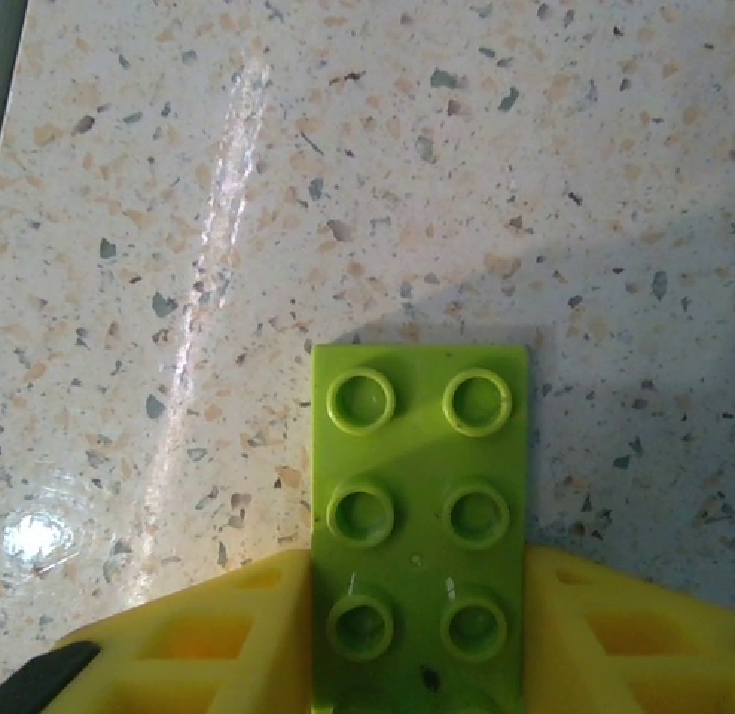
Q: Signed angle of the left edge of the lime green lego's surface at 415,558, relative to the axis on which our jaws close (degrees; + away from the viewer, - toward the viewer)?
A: 4
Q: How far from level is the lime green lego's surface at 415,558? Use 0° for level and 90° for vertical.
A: 5°
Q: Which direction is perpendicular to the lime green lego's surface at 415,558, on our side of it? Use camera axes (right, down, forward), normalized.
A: (-0.14, -0.03, -0.99)
